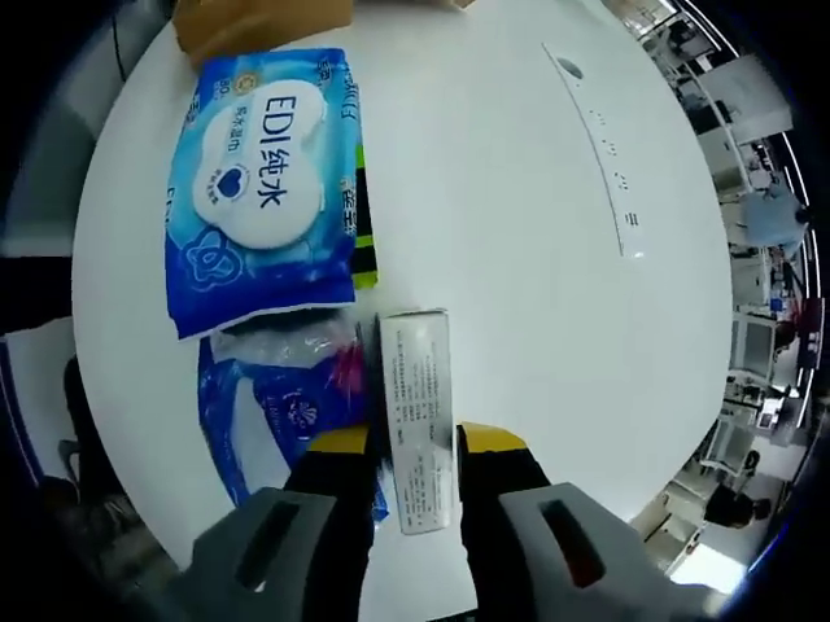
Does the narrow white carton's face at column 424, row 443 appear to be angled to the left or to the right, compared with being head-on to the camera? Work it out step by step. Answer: Normal (right, down, forward): (0.23, 0.01, -0.97)
Result: to the right
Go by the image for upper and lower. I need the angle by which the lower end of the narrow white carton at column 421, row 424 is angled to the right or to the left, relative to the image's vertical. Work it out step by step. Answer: Ends: lower column 425, row 533; upper column 417, row 312
Result: 2 degrees to the right
